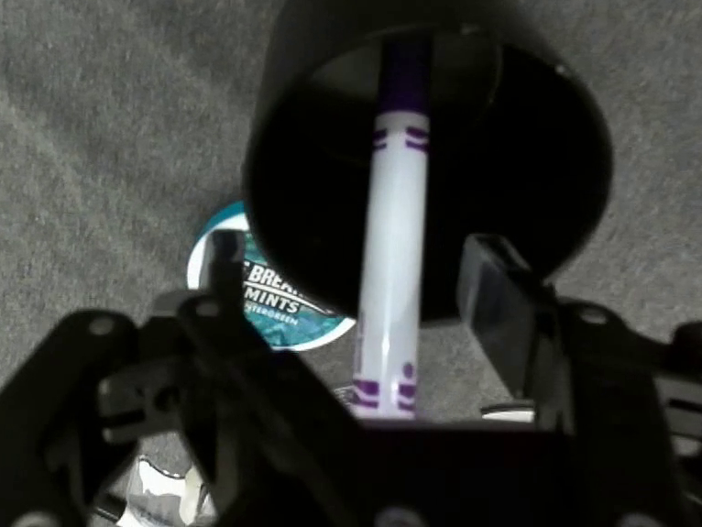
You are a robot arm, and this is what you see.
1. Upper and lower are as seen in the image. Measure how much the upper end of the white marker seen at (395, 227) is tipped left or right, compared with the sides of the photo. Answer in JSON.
{"direction": "right", "degrees": 5}
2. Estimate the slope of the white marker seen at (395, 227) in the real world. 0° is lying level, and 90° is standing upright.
45°
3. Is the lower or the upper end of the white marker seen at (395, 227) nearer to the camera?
lower
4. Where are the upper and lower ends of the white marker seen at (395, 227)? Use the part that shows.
(410, 36) and (380, 419)
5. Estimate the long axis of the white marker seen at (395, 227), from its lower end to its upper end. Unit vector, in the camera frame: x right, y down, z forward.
(0.10, -0.99, 0.13)
